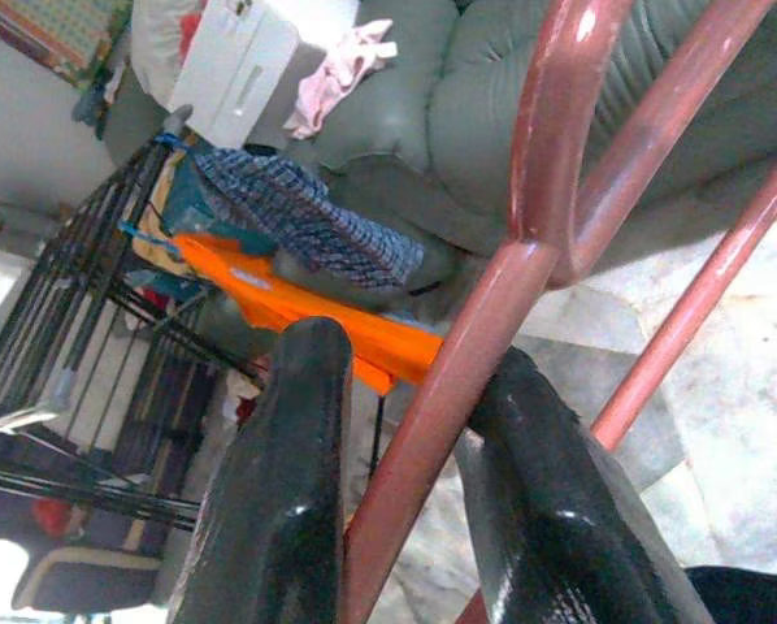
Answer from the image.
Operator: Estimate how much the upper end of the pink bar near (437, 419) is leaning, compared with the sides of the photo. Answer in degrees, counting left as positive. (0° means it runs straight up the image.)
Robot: -28
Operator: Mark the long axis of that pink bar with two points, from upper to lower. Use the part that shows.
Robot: (532, 238) and (332, 616)
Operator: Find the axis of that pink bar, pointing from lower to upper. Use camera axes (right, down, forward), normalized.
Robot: x=0.47, y=-0.88, z=0.02
